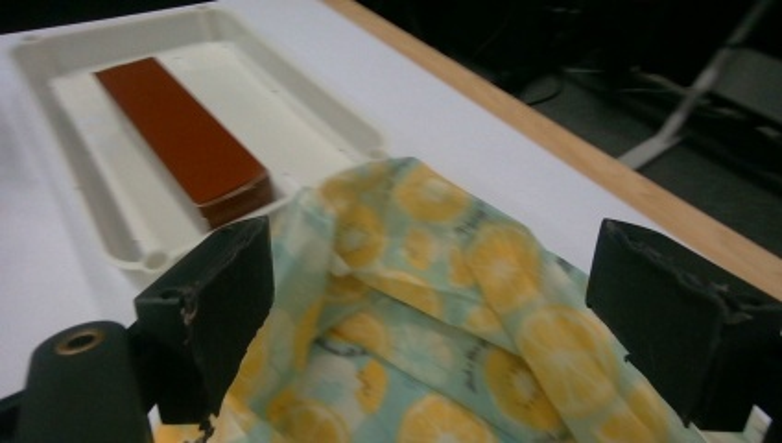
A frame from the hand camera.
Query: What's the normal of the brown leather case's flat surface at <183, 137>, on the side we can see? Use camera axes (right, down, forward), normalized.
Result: (0.05, -0.64, -0.76)
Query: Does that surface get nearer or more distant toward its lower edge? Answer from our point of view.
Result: Nearer
